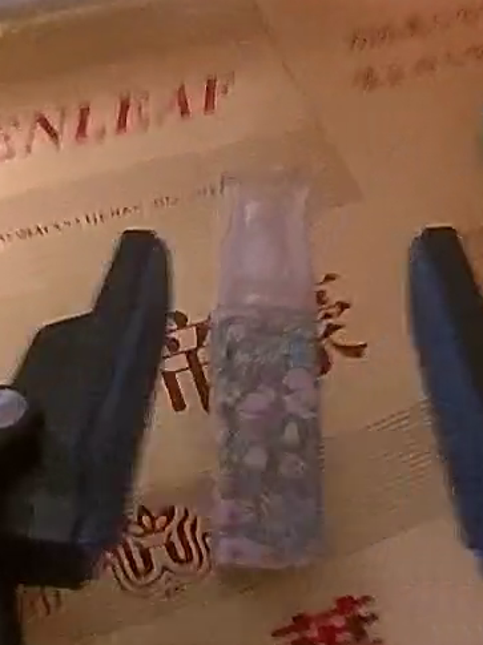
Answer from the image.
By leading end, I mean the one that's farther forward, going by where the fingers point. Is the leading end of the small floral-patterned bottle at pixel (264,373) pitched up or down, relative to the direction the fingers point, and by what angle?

up by 37 degrees

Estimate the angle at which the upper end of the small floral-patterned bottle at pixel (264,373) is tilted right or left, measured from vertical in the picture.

left by 1 degree

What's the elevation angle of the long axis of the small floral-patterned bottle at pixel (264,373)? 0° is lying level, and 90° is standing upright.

5 degrees

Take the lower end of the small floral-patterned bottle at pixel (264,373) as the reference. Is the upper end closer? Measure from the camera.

no

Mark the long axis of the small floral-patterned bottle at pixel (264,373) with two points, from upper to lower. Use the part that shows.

(260,172) and (269,571)

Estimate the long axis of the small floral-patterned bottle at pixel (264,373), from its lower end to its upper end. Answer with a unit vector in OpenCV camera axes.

x=0.00, y=-0.95, z=0.30

